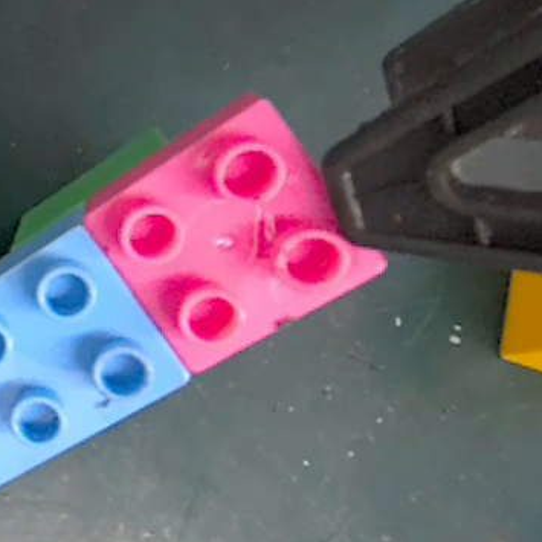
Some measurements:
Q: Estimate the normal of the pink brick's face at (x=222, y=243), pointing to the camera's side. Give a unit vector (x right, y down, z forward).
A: x=0.37, y=0.06, z=-0.93
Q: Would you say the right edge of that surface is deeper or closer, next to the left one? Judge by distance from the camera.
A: deeper
